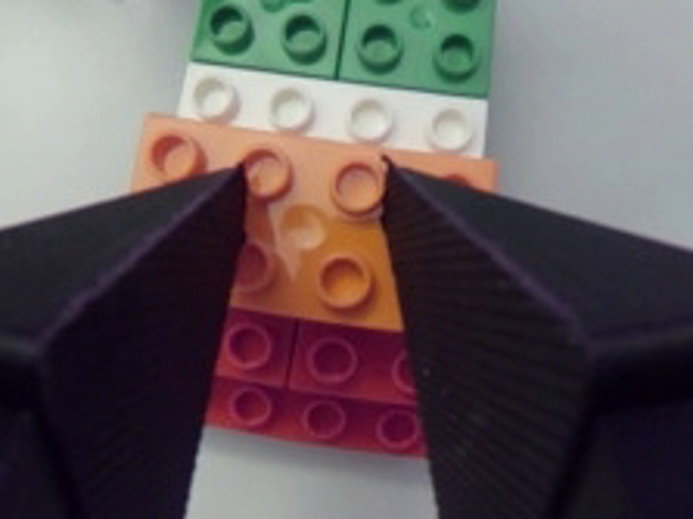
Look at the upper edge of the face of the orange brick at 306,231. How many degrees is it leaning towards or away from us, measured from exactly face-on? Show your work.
Normal (right, down, forward): [-0.03, 0.07, -1.00]
Result: 2° towards.

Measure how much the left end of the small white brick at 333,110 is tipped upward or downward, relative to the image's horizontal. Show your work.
Ends: left 181,86; right 486,130
Result: 8° up.

